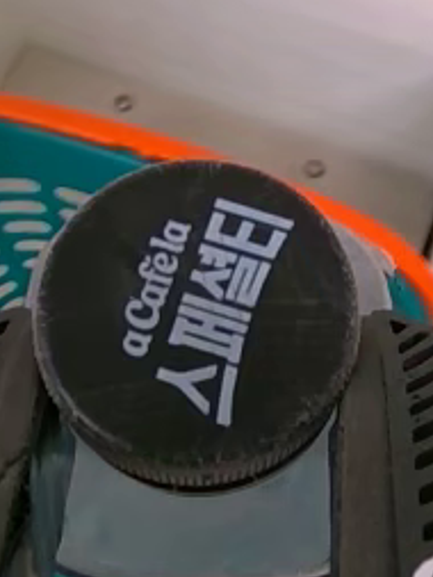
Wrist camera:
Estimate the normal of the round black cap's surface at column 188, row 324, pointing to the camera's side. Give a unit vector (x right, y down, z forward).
x=-0.02, y=-0.36, z=-0.93

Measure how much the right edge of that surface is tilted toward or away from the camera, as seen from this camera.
toward by 3 degrees

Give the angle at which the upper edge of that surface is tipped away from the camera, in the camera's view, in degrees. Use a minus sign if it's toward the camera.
19

